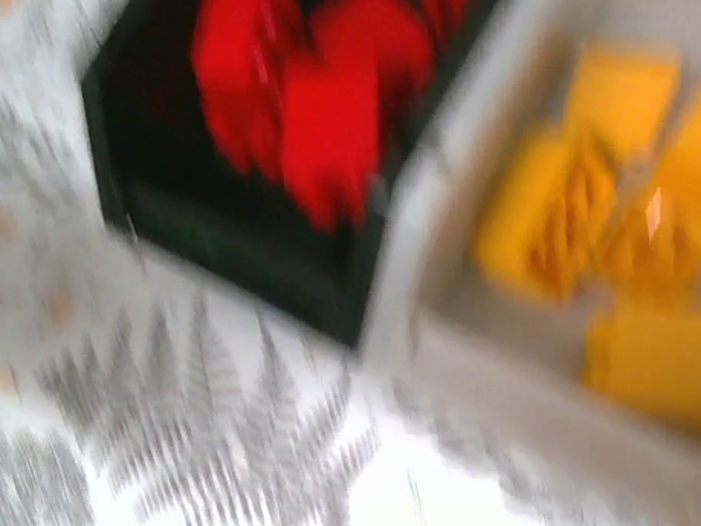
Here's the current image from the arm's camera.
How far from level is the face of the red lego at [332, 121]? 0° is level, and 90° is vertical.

3°.

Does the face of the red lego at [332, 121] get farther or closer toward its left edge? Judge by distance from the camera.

Farther.

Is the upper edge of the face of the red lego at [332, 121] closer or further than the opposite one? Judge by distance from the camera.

Further.

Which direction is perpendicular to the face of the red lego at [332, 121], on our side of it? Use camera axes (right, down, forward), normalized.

(-0.25, -0.32, -0.91)

